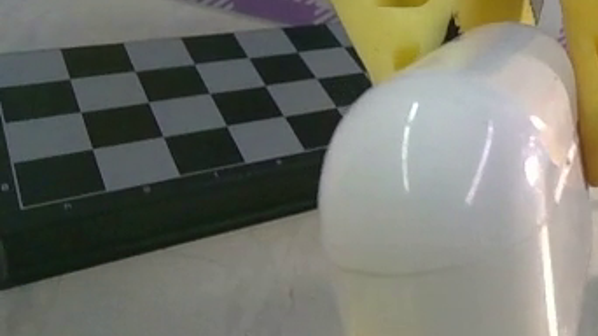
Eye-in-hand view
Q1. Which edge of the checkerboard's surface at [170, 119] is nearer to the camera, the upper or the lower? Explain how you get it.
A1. Normal (right, down, forward): [0.04, -0.75, -0.66]
Result: the lower edge

